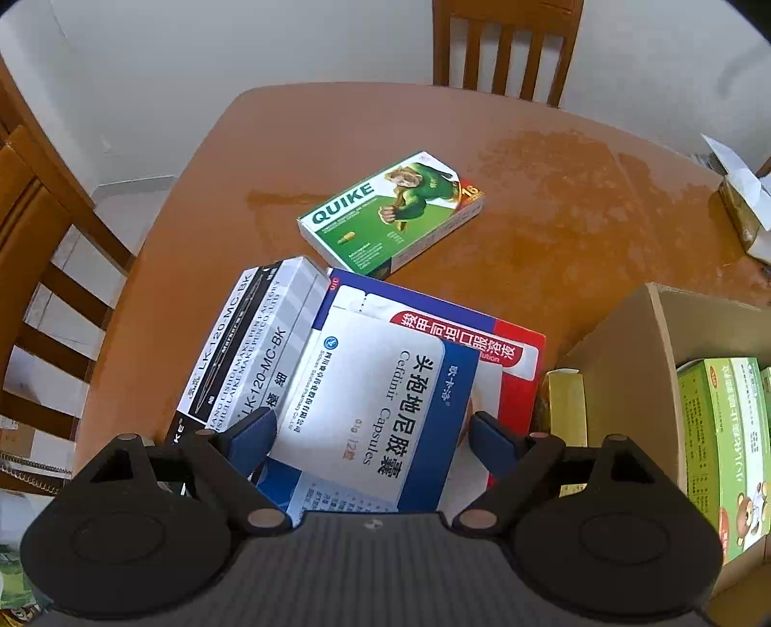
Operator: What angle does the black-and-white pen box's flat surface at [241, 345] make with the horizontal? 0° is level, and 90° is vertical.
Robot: 32°
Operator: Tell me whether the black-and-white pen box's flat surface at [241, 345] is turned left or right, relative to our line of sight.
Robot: left
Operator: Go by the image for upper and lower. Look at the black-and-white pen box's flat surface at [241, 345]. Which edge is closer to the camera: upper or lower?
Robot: the lower edge
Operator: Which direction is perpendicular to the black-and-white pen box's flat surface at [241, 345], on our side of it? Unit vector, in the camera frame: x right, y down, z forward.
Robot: x=-0.50, y=-0.53, z=-0.69
